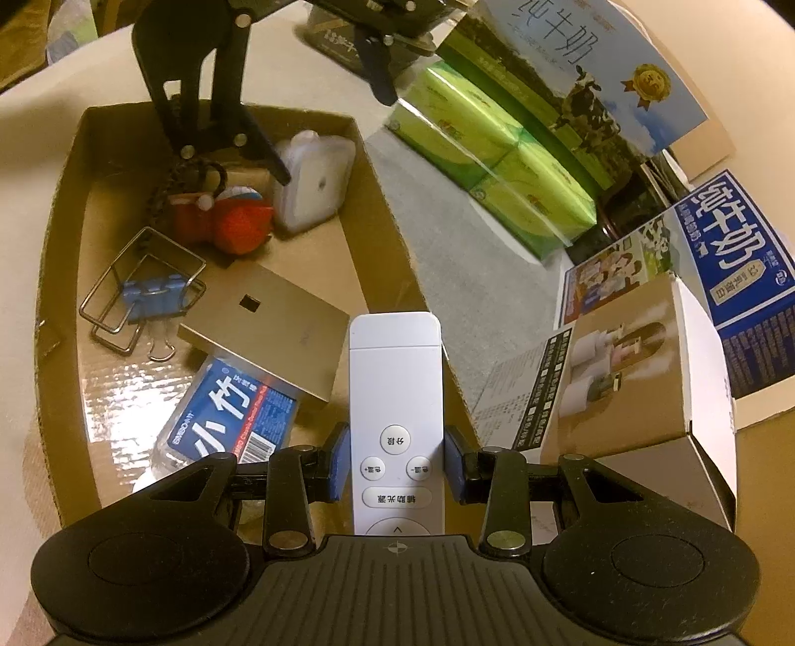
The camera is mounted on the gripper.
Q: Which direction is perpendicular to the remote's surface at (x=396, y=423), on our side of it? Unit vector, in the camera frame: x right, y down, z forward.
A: (-0.07, -0.24, -0.97)
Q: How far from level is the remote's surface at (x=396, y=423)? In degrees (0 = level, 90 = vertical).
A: 37°
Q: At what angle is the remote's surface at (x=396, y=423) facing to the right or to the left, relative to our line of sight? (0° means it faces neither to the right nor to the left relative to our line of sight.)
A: 4° to the left
